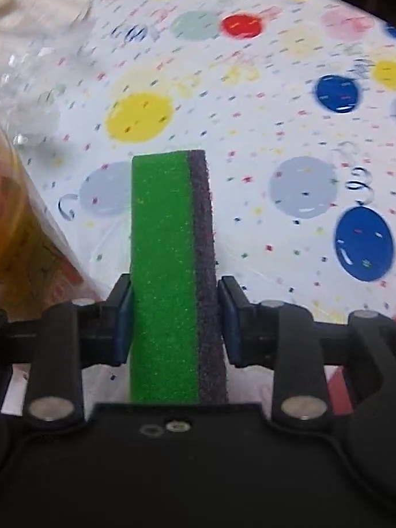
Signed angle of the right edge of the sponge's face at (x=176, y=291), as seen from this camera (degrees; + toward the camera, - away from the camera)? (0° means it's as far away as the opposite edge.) 3
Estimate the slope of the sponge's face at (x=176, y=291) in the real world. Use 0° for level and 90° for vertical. 4°
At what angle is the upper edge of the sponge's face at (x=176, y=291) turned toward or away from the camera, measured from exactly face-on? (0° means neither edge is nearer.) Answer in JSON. {"direction": "away", "degrees": 19}
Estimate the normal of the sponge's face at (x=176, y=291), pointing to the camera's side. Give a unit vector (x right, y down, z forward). (0.00, -0.39, -0.92)
